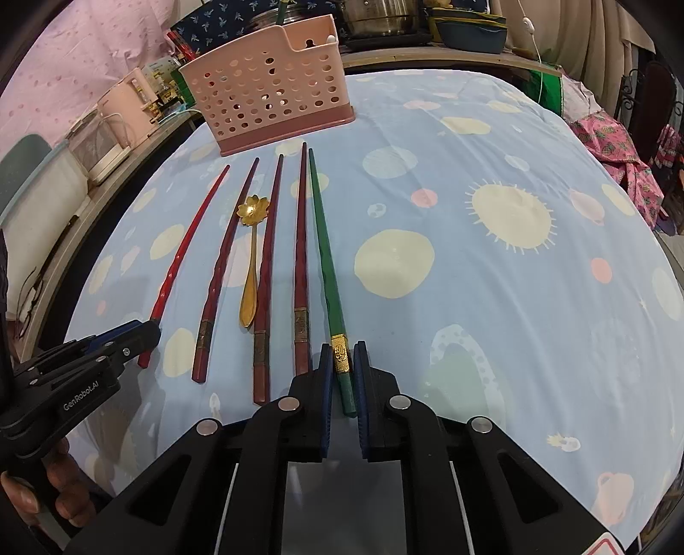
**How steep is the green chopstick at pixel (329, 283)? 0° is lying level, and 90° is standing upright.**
1 degree.

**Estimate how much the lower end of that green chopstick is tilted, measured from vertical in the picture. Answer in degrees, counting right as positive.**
9

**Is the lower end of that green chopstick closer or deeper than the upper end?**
Closer.

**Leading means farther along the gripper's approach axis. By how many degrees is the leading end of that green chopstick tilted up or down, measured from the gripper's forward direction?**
Up by 40 degrees.

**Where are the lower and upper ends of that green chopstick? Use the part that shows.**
(351, 417) and (310, 149)

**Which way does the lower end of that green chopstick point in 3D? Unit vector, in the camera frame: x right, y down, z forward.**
x=0.15, y=0.79, z=-0.60

